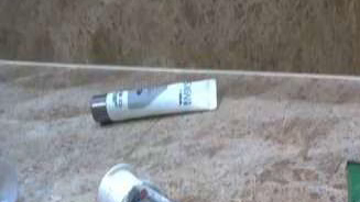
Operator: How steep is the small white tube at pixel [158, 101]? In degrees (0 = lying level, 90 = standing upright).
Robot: 26°
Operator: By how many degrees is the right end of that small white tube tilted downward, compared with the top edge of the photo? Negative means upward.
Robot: -7
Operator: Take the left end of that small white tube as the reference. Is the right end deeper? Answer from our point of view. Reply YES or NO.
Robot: NO
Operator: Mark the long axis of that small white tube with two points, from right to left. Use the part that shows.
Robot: [217, 94] and [91, 109]
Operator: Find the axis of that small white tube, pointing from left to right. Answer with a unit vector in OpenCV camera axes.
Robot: [0.98, -0.12, -0.14]
